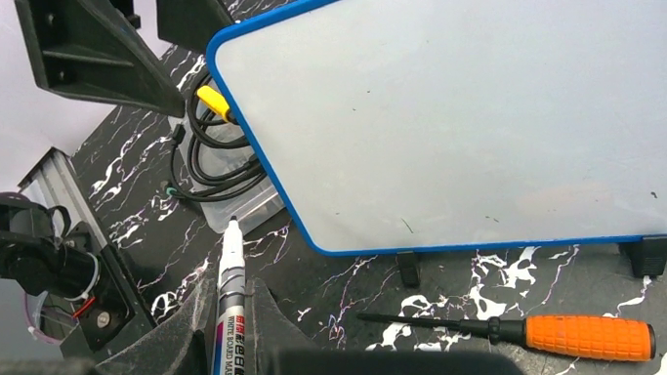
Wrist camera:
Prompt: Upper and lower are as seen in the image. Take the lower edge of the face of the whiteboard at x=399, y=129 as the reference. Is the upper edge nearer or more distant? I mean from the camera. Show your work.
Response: Normal (right, down, forward): (-0.14, 0.70, -0.70)
Result: Nearer

